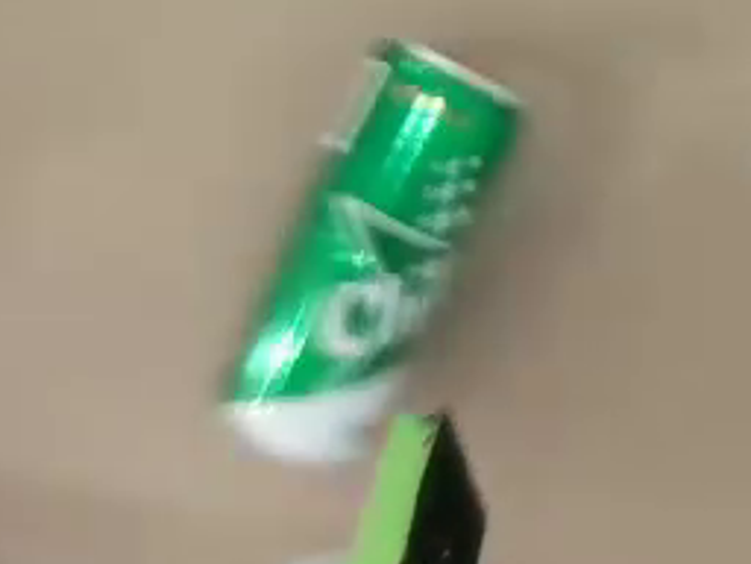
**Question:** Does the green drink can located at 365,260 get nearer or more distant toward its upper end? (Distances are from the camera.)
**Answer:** Nearer

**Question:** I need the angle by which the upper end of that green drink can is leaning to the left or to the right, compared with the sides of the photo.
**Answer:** Right by 23°

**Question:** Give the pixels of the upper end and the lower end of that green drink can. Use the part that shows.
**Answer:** 452,61 and 284,461

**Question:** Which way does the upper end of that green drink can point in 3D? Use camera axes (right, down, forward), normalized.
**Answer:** [0.39, -0.90, -0.19]

